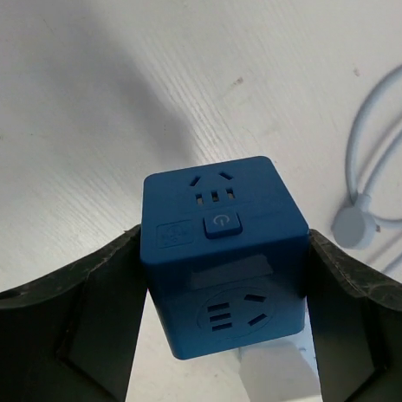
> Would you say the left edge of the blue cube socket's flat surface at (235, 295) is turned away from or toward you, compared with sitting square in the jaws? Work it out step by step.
Normal (right, down, forward): x=0.09, y=0.54, z=-0.83
Line between the fingertips: x=0.99, y=0.00, z=-0.13
Result: toward
